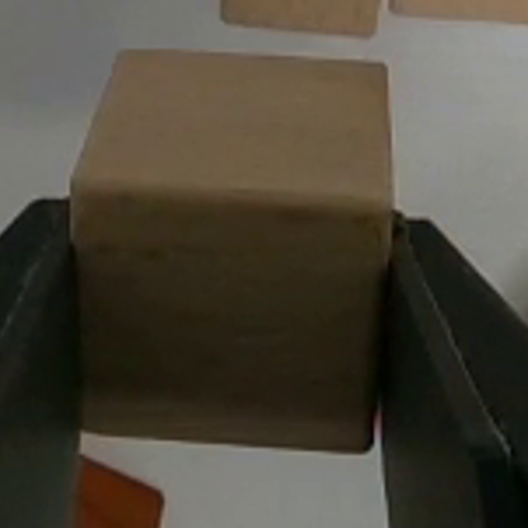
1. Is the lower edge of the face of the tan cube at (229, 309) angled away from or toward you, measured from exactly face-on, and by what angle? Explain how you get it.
Normal (right, down, forward): x=-0.08, y=0.51, z=-0.85
Result: 33 degrees away
